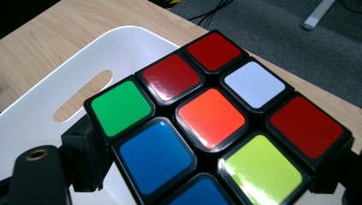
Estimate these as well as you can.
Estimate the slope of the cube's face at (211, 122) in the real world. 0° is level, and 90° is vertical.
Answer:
4 degrees
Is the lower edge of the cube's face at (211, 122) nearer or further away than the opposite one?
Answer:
nearer
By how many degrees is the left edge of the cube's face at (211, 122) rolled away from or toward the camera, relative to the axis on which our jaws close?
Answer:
away by 1 degree
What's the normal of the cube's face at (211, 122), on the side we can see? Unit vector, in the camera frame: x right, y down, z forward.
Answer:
(0.00, -0.49, -0.87)
